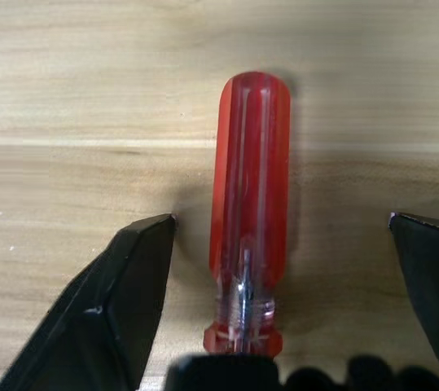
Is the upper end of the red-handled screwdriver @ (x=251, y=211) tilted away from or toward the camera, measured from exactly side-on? away
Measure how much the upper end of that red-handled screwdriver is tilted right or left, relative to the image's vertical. right by 2°
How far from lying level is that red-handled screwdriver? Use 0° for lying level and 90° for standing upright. 1°
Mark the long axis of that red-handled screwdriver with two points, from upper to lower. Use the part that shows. (x=257, y=71) and (x=245, y=355)
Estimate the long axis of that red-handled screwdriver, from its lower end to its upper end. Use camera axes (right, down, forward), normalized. [0.06, -0.98, 0.19]
